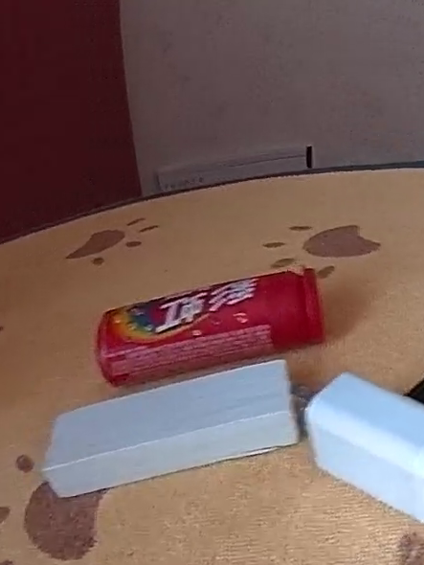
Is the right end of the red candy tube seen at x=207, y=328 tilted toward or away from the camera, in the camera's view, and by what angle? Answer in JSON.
{"direction": "toward", "degrees": 7}
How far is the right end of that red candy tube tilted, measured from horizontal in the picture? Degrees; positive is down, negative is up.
-13
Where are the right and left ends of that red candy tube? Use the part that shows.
x=320, y=304 and x=96, y=357
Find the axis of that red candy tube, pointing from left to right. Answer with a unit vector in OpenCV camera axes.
(0.98, -0.18, -0.10)
